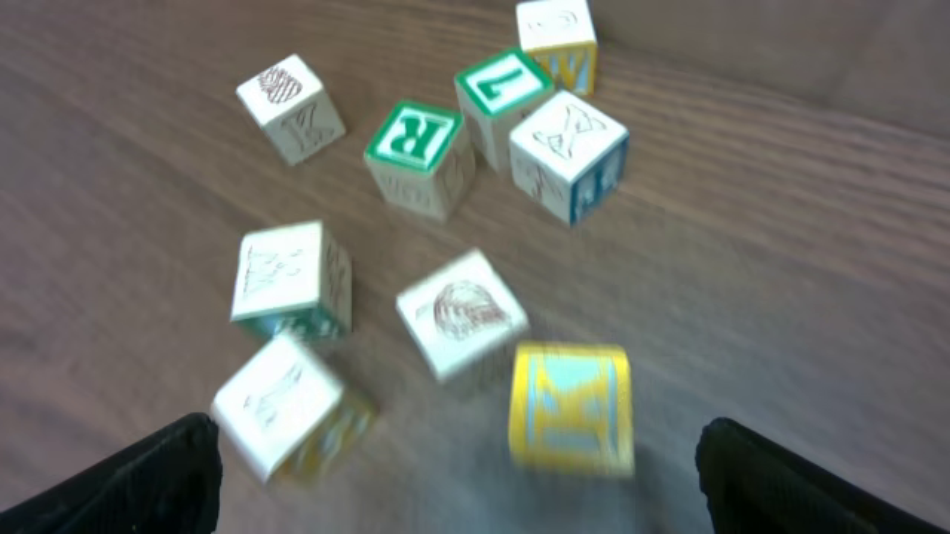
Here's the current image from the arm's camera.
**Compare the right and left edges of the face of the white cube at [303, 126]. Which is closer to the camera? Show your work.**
Normal (right, down, forward): x=0.61, y=0.68, z=-0.40
Result: The left edge.

